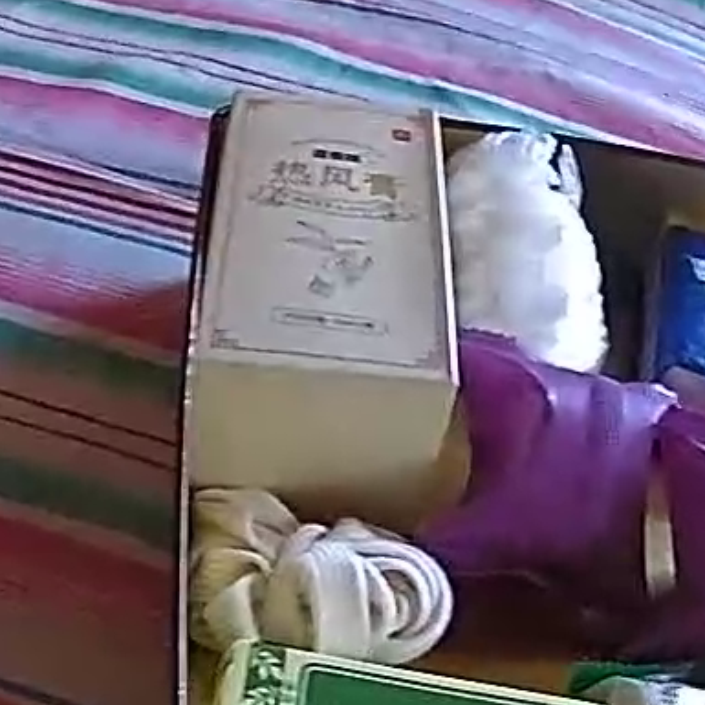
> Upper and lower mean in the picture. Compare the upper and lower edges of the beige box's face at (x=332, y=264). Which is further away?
Upper.
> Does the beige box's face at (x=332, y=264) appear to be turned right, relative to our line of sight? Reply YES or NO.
YES
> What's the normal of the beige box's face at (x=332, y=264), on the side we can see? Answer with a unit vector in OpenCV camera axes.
(0.13, -0.69, -0.71)
